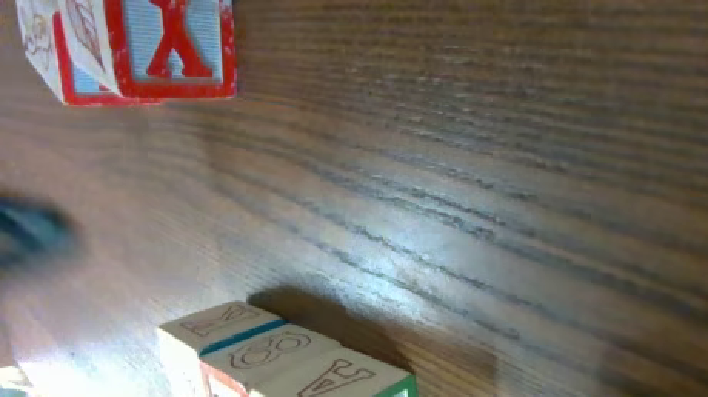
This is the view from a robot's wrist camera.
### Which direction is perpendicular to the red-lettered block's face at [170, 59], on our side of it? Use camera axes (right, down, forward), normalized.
[0.59, 0.27, -0.76]

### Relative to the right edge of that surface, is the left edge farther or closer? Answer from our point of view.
closer

